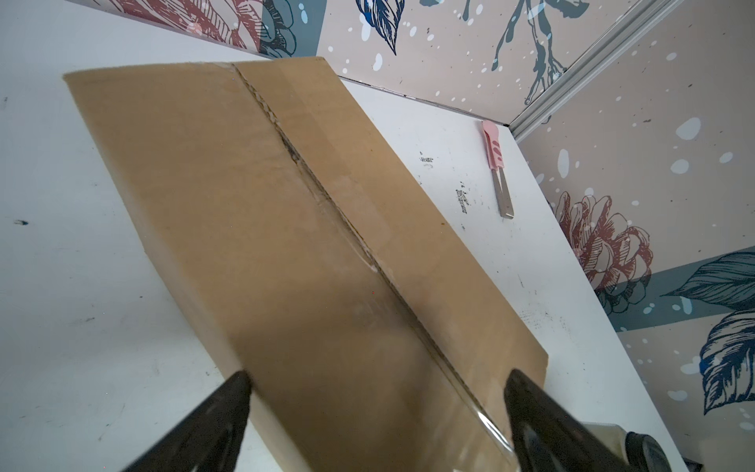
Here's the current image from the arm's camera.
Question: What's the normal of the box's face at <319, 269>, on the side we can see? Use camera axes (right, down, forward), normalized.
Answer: x=0.43, y=-0.44, z=-0.79

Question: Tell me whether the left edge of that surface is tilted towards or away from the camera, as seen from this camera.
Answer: towards the camera

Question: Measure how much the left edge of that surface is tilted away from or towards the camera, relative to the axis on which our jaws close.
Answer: 25° towards the camera

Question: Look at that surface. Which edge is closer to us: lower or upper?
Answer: the lower edge

